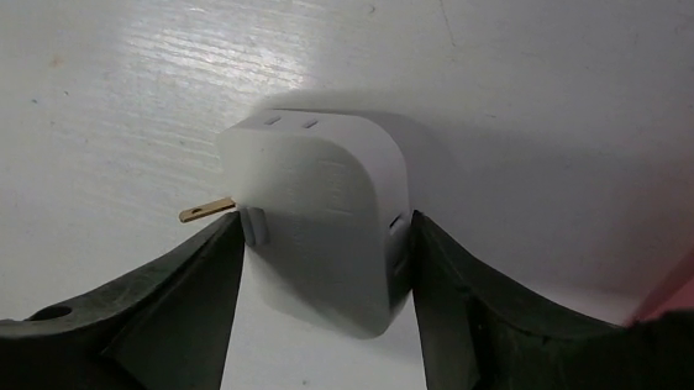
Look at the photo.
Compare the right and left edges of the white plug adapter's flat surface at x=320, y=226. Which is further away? the left edge
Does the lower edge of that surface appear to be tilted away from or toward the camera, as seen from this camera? away from the camera
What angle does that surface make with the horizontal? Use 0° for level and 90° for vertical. 12°
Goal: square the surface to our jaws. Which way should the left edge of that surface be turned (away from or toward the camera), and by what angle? turn it toward the camera by 22°
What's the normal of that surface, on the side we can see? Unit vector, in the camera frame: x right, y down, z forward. x=-0.37, y=0.50, z=-0.78
